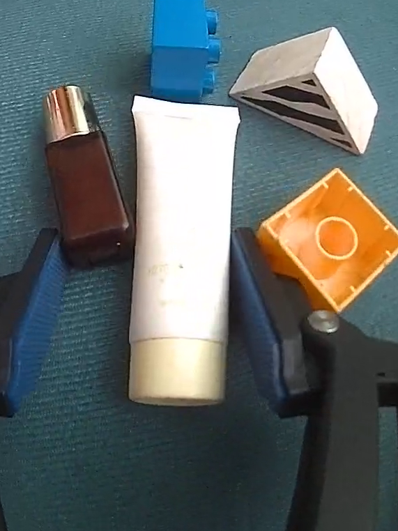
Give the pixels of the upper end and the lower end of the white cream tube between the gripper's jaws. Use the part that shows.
(189,98) and (171,405)
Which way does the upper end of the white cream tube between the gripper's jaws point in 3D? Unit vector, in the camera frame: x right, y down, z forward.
x=0.03, y=-0.90, z=0.44
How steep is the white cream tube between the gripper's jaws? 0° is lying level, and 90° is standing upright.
5°
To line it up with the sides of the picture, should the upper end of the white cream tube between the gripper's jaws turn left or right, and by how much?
turn it 3° left
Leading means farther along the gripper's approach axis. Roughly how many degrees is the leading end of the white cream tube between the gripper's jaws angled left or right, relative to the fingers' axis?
7° right
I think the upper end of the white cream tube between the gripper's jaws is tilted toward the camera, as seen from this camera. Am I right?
nope
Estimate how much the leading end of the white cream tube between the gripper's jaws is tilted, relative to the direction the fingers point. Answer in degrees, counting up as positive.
31
